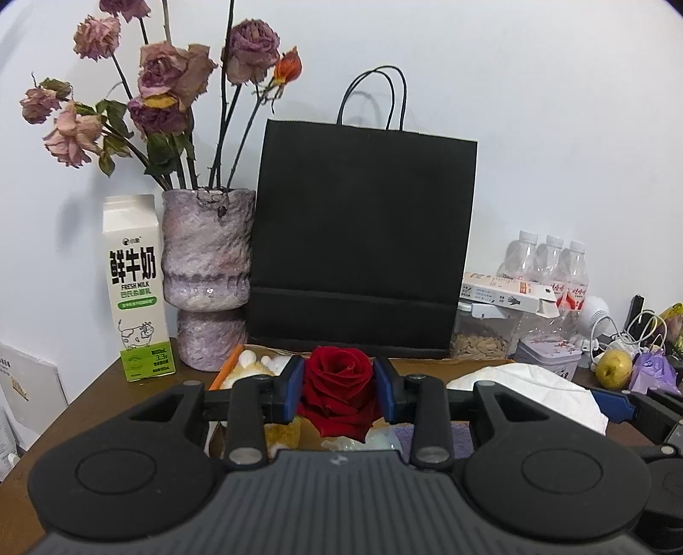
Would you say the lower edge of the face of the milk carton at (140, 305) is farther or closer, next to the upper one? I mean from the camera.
farther

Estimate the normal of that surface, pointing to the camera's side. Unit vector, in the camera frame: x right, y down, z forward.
[0.64, 0.23, -0.74]

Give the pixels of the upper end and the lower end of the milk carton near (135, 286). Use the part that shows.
(130, 195) and (151, 377)

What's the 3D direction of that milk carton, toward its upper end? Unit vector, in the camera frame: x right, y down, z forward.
[0.04, -0.97, -0.23]

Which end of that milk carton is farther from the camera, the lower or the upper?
lower

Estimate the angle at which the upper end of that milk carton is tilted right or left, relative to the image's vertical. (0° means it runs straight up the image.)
left by 7 degrees

